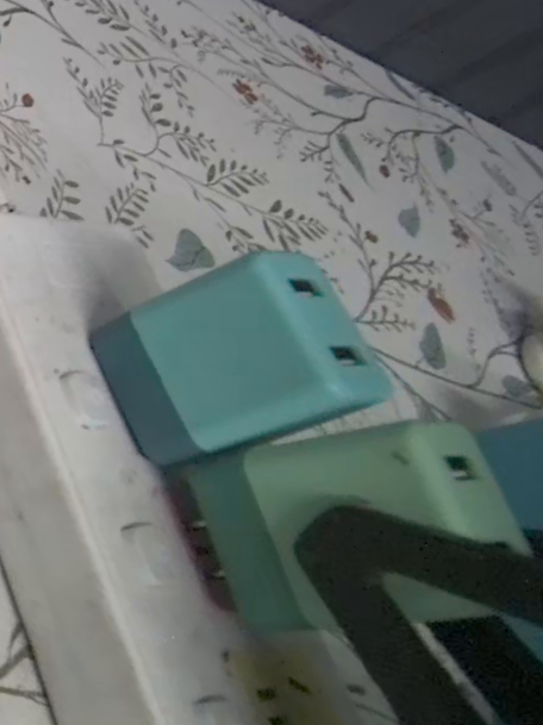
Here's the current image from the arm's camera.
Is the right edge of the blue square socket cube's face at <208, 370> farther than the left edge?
No

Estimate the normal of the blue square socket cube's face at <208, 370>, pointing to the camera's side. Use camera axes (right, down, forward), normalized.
[-0.43, 0.00, -0.90]

